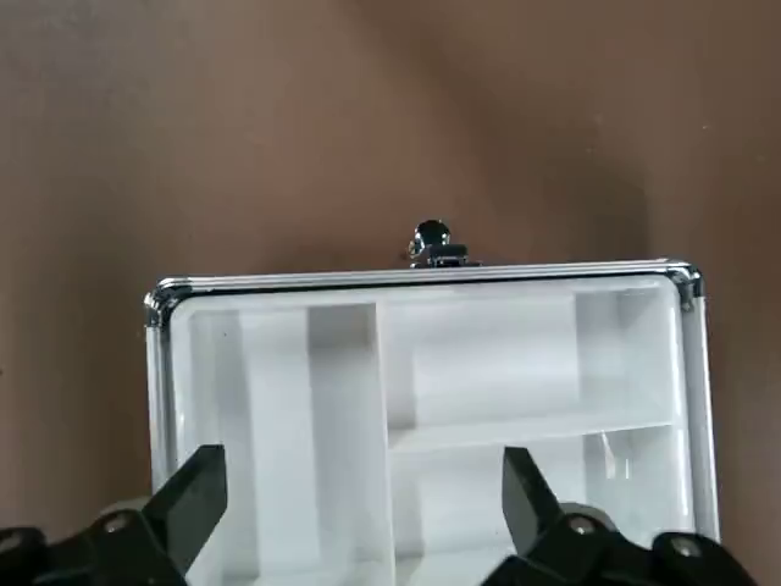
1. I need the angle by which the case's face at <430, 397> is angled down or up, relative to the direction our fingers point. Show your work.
Normal (right, down, forward): (0.11, -0.03, -0.99)
Fingers: (0.02, -0.11, 0.99)
Result: 8 degrees up.
